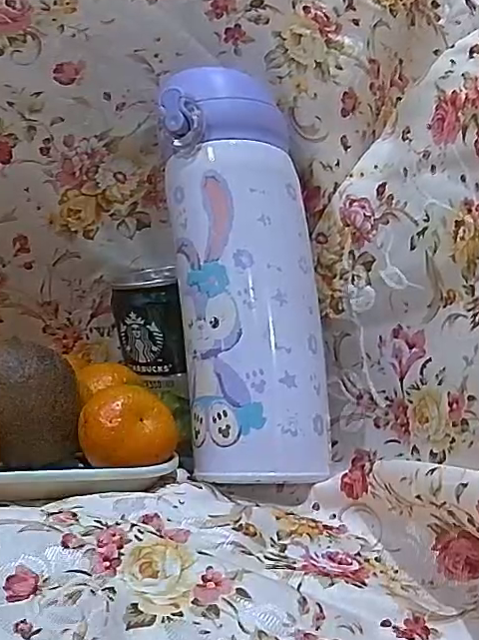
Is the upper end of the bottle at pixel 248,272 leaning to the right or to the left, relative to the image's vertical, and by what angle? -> 9° left
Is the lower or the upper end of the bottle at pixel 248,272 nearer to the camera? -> Lower
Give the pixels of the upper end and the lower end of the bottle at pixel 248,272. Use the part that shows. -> 205,66 and 269,484
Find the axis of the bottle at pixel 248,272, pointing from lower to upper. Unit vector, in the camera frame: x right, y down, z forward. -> (-0.09, -0.98, 0.16)
